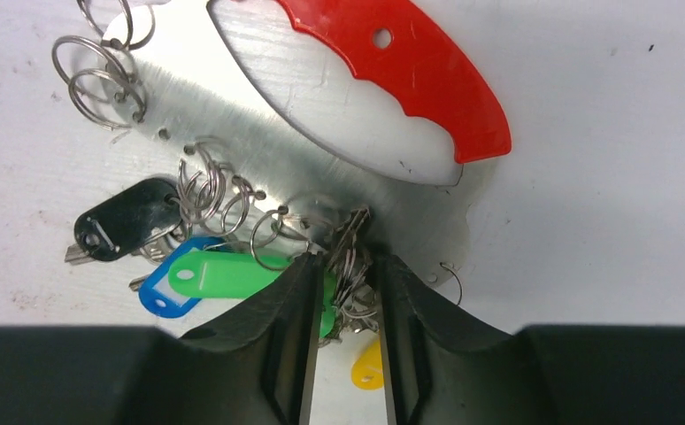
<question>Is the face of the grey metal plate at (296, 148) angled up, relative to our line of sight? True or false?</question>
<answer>false</answer>
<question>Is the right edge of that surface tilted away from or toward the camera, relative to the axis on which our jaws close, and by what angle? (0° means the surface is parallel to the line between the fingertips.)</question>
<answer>0°</answer>
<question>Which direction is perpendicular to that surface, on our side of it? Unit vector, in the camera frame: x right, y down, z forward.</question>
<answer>[-0.03, 0.36, -0.93]</answer>
